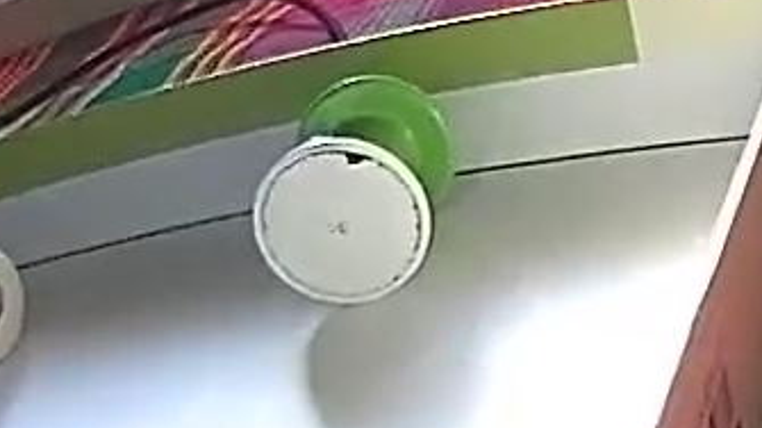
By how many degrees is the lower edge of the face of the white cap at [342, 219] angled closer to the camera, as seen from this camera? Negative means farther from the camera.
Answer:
-28
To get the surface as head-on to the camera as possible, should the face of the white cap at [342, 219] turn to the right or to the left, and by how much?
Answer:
Turn it 15° right
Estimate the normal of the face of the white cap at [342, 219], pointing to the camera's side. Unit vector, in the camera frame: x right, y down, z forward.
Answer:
(-0.21, 0.45, -0.87)
